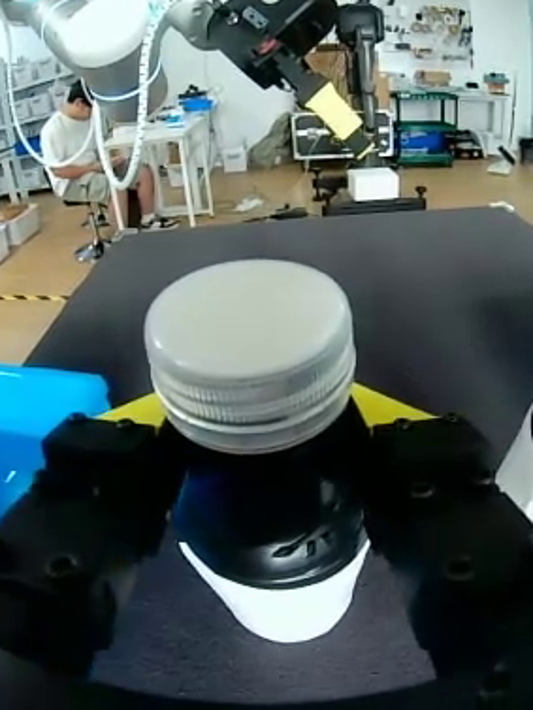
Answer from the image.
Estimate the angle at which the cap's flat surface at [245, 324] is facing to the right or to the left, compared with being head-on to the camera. 7 deg left
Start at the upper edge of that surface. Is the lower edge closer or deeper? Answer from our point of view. closer
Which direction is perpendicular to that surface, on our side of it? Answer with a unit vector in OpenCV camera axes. [-0.06, -0.64, -0.77]
